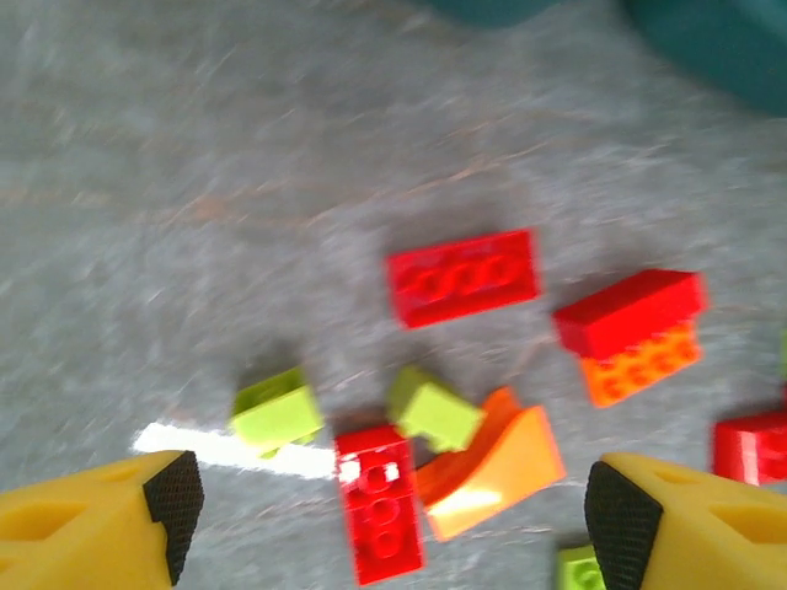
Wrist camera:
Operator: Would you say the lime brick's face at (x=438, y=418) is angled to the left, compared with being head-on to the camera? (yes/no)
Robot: No.
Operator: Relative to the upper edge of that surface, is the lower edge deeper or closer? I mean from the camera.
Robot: Deeper.
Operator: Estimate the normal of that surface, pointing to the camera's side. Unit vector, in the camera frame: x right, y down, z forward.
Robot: (0.23, 0.13, -0.97)
